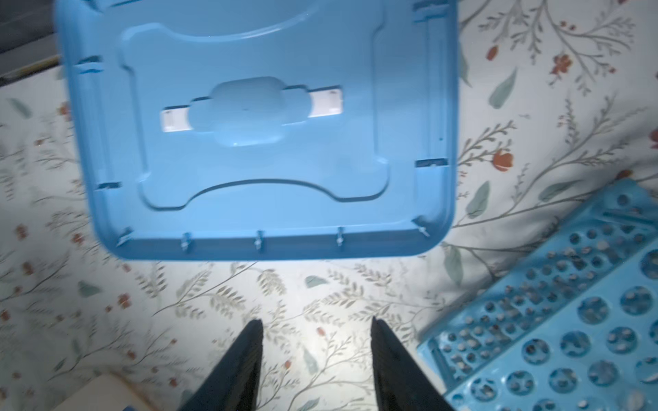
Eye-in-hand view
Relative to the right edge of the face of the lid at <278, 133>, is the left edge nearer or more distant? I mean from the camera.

More distant.

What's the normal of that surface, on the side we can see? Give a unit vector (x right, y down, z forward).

x=-0.09, y=0.15, z=-0.98

